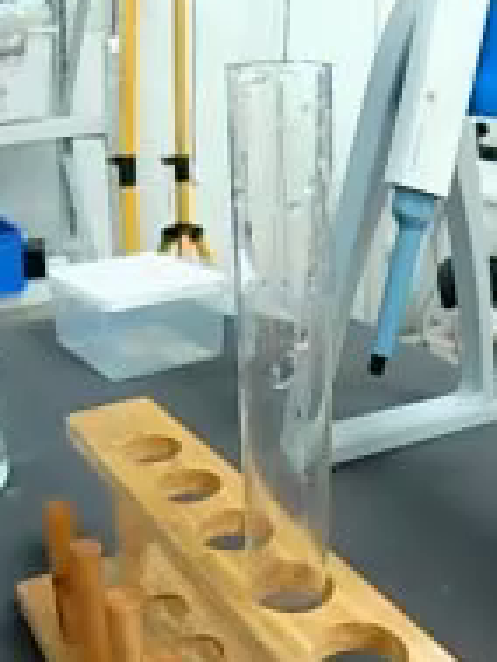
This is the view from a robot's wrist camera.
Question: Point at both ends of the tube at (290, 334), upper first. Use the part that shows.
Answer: (278, 61) and (296, 611)

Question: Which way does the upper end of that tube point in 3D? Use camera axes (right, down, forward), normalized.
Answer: x=-0.05, y=-0.95, z=-0.32

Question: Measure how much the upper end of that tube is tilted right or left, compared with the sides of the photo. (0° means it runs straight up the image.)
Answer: left by 2°

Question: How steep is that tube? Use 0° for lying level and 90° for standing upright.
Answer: 87°

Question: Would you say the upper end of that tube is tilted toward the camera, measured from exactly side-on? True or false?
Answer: true

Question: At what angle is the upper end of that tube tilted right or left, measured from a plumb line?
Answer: left by 3°

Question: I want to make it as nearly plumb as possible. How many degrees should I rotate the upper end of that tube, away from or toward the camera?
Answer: turn it away from the camera by 2°

